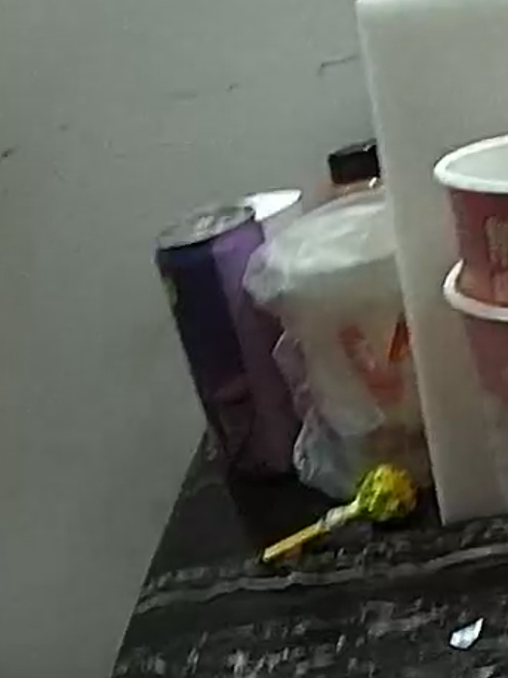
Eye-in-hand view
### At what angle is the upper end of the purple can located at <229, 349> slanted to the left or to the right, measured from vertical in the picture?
15° left

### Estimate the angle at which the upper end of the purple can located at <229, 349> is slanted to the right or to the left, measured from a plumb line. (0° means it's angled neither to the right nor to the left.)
1° right

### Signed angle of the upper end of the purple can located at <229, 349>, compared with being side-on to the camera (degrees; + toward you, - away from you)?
21

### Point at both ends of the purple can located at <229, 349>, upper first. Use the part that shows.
<195, 212> and <268, 487>

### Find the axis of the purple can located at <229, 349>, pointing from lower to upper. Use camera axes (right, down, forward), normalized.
(-0.25, -0.90, -0.34)

